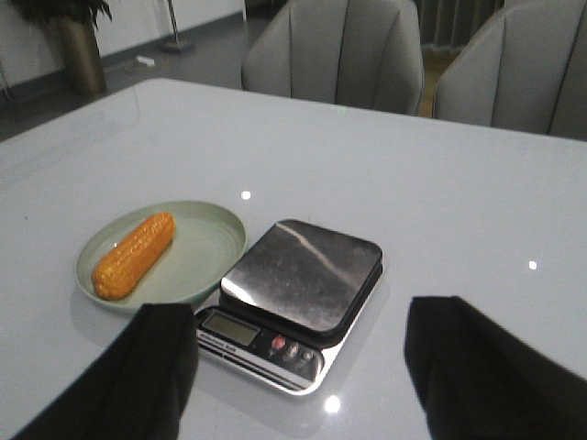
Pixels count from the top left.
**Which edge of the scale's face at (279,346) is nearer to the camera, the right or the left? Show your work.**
Normal (right, down, forward): (-0.13, -0.76, -0.64)
Result: The right edge

